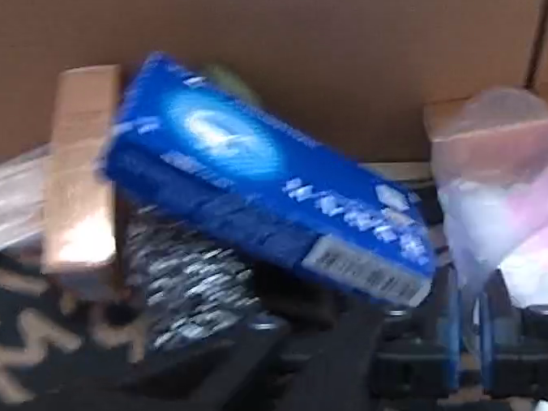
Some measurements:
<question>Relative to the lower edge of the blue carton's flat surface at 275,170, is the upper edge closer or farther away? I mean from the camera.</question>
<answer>Farther away</answer>
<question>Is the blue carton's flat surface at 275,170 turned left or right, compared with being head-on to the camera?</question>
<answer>Right</answer>
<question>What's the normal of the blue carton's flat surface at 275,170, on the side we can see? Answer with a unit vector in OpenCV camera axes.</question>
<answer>(0.50, -0.70, -0.52)</answer>
